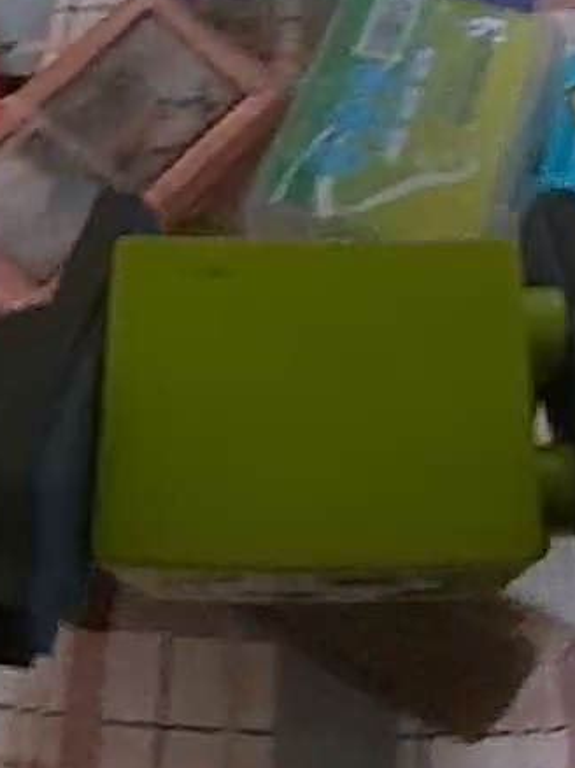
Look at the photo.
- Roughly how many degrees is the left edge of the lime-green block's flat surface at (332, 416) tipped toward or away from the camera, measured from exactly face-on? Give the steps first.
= Normal (right, down, forward): [-0.05, -0.21, -0.98]
Result: 1 degree away
